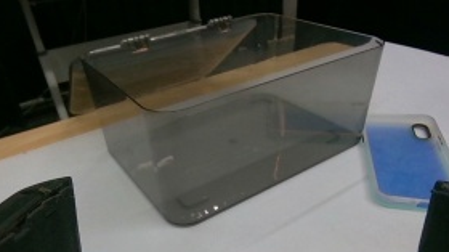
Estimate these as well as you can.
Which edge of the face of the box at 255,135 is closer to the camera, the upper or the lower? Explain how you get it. Normal (right, down, forward): (0.56, 0.39, -0.73)
Result: the upper edge
